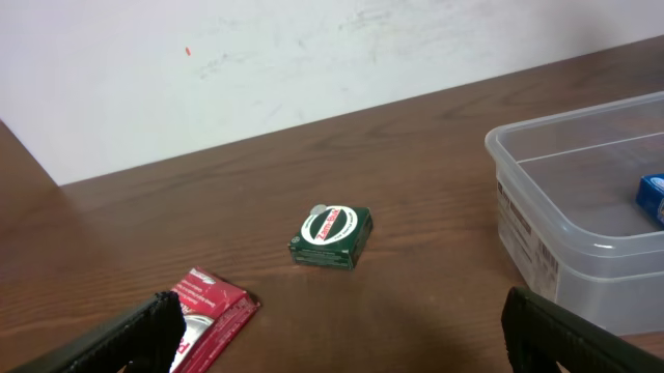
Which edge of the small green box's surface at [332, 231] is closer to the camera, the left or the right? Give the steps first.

Normal (right, down, forward): (-0.23, -0.73, -0.64)
Result: right

